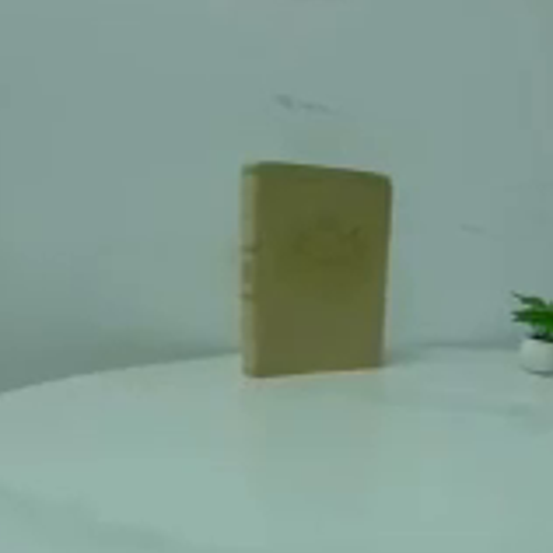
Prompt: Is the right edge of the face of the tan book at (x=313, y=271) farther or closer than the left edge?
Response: farther

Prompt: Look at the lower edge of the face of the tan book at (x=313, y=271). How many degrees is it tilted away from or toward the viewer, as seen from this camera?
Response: away by 5°

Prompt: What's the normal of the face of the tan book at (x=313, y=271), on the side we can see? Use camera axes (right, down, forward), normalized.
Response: [0.30, 0.09, -0.95]

